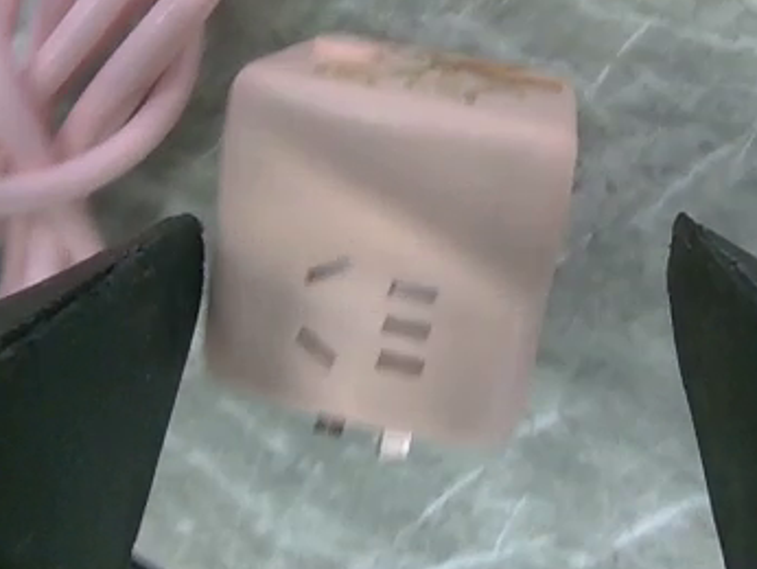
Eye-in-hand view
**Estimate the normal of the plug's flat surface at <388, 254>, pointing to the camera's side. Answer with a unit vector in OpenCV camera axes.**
[-0.19, 0.36, -0.91]

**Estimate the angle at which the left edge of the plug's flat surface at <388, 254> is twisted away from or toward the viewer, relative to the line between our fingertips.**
away by 5 degrees

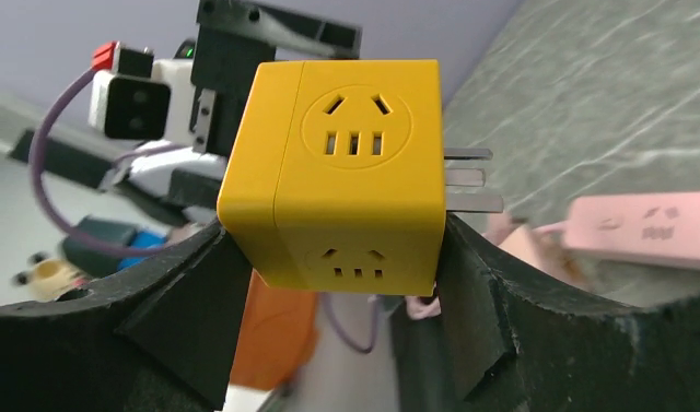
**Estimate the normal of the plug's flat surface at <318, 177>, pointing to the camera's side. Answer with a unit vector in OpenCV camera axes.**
[-0.07, -0.48, -0.88]

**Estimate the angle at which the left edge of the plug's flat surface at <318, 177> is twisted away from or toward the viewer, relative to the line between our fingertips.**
away by 3 degrees

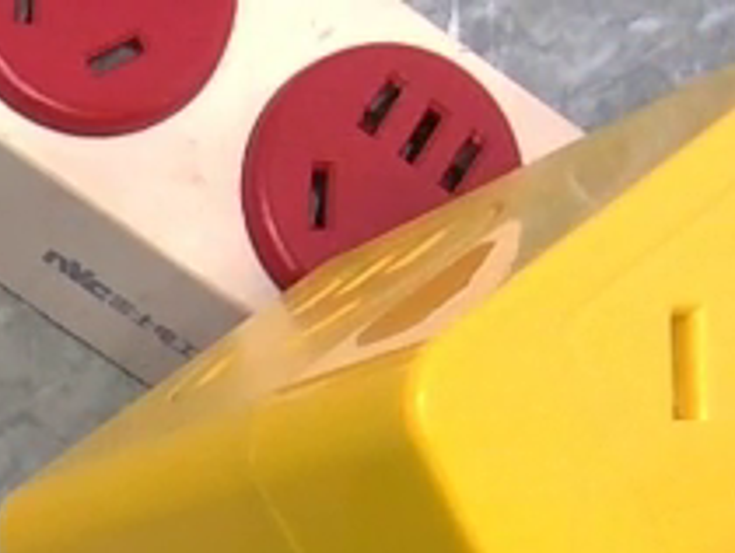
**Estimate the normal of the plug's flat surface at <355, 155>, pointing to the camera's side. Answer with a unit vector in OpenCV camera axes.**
[0.48, -0.36, -0.80]

